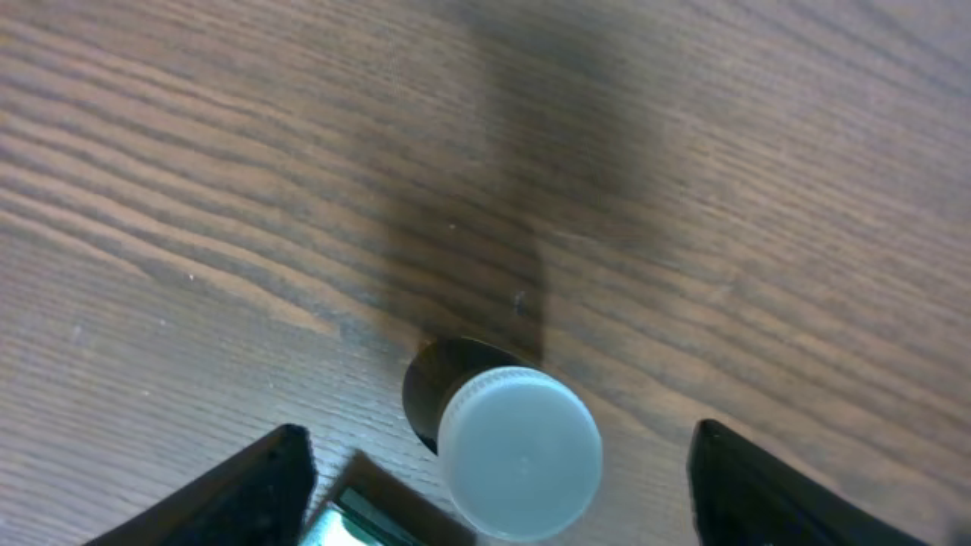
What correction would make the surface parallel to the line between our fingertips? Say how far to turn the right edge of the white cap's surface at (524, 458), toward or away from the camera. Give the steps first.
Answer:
Normal (right, down, forward): (0.09, -0.11, -0.99)
Line between the fingertips: (1.00, 0.01, -0.01)
Result: turn it toward the camera by 5 deg
